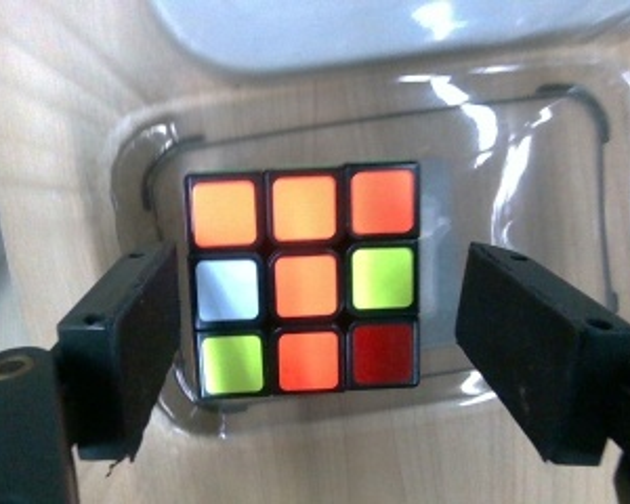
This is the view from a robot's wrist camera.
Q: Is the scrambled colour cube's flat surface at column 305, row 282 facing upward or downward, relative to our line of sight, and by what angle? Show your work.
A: Normal (right, down, forward): [0.09, 0.13, -0.99]
Result: 11 degrees down
